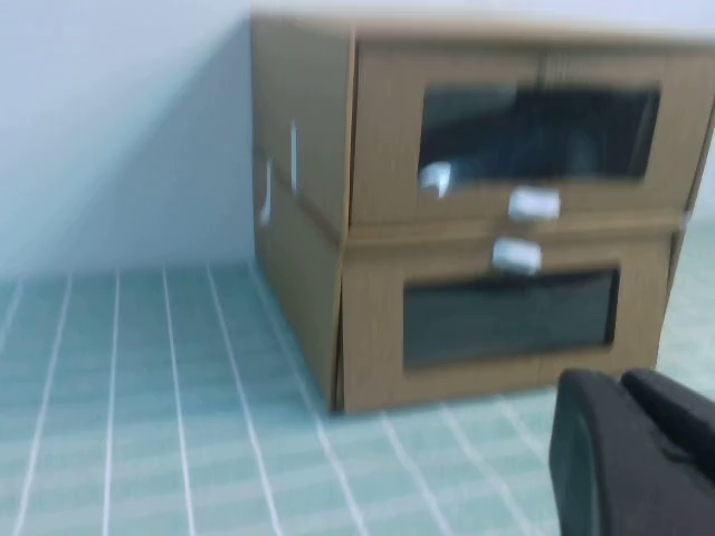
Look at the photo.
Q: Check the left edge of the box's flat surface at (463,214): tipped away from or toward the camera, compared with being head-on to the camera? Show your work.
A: Normal (right, down, forward): [0.30, 0.37, -0.88]
Result: toward
